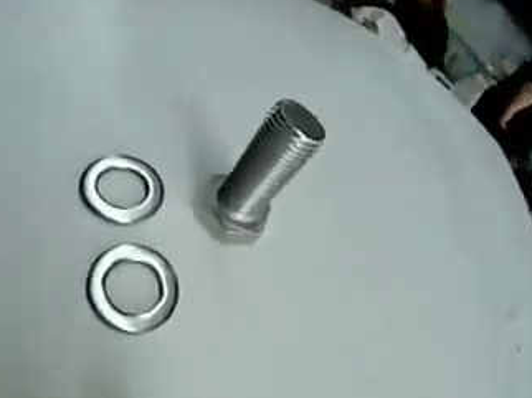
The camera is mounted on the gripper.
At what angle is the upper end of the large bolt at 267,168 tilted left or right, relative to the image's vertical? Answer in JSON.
{"direction": "right", "degrees": 33}
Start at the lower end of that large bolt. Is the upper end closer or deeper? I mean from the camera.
Closer
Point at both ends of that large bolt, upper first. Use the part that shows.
305,107 and 226,229
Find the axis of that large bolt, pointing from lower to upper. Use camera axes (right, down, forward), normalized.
(0.44, -0.57, -0.69)
